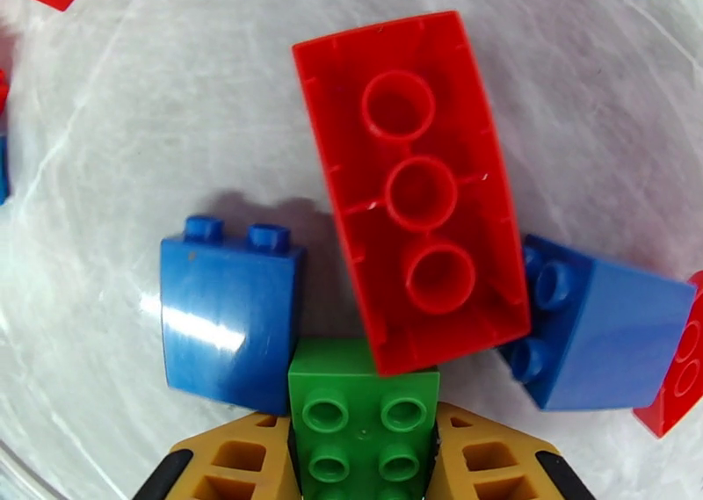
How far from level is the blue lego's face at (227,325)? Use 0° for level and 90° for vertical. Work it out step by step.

Normal (right, down, forward): [-0.02, 0.18, -0.98]
Up: [-0.03, 0.19, -0.98]
Result: 1 deg

